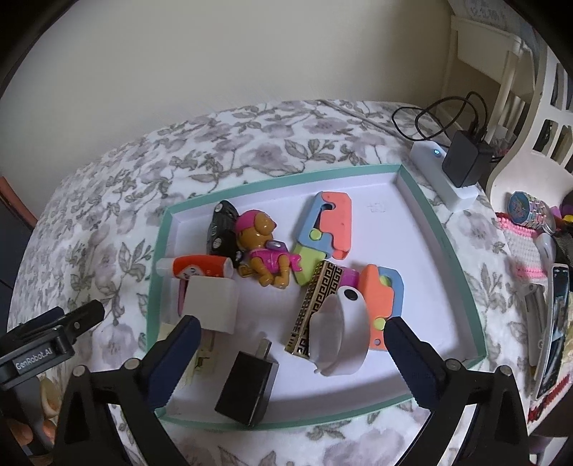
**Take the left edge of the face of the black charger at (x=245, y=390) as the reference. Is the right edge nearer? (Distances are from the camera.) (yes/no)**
Yes

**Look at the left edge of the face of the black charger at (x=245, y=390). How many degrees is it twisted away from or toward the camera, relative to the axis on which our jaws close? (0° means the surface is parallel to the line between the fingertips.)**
4 degrees away from the camera

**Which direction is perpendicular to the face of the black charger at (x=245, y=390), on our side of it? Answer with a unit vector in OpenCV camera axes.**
[-0.08, -0.62, -0.78]

